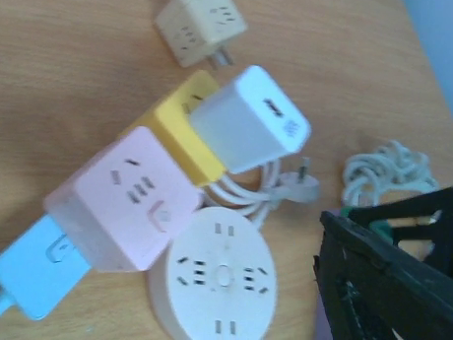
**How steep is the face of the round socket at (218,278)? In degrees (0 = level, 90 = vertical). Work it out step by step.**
Normal (right, down, forward): [0.63, -0.25, -0.74]
Up: [0.63, -0.25, -0.74]
Result: 0°

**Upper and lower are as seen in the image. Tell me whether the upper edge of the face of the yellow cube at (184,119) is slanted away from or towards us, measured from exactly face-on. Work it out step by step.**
Normal (right, down, forward): [0.63, -0.26, -0.74]
Result: away from us

